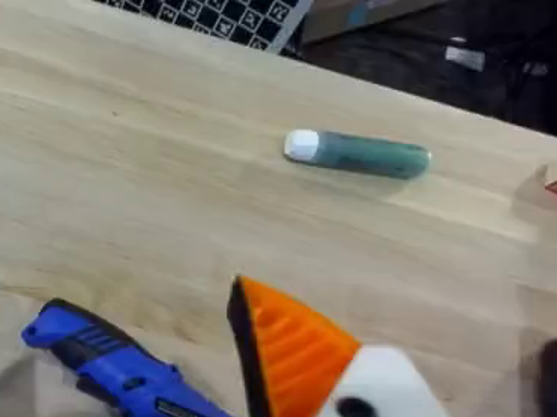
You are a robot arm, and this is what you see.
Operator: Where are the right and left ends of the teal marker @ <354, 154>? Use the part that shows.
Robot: <429, 166> and <285, 143>
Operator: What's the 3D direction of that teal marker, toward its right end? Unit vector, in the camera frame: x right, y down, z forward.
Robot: [0.91, 0.16, 0.39]
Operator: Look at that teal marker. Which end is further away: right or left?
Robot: The right end
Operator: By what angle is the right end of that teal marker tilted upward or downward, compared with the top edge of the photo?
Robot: Downward by 9 degrees
